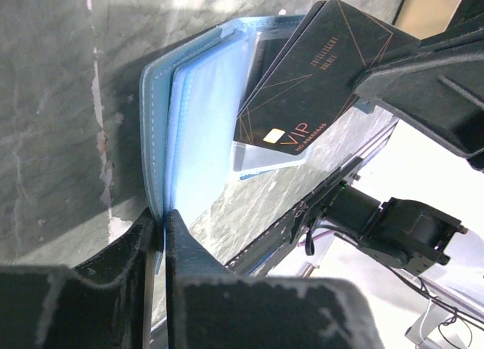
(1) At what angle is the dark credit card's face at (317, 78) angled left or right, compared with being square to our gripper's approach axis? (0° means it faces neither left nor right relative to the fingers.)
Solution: 3° right.
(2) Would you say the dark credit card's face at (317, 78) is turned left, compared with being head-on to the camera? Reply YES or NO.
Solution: NO
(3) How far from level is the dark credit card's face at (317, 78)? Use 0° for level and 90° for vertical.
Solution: 40°.
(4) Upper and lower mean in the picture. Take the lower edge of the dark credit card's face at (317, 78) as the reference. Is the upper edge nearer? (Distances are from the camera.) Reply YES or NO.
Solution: YES
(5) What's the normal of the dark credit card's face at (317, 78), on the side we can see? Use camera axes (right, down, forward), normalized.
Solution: [0.19, 0.71, -0.67]
